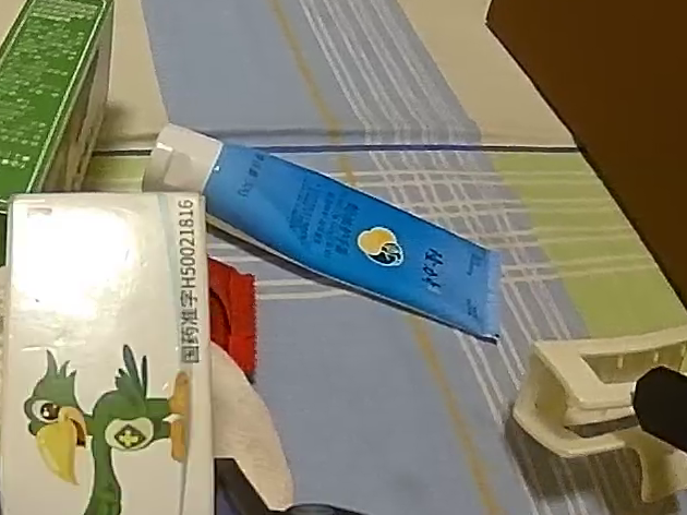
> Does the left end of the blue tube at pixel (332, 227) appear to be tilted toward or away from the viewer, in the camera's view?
toward the viewer
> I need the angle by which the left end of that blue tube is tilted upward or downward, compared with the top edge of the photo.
26 degrees upward
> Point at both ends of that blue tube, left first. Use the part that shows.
(154, 145) and (507, 313)
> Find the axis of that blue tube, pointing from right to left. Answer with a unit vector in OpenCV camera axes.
(-0.88, -0.41, -0.26)
